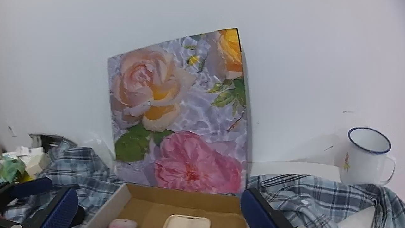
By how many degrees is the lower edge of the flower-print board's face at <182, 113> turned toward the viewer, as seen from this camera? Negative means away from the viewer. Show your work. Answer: Normal (right, down, forward): (-0.30, 0.05, -0.95)
Result: -3
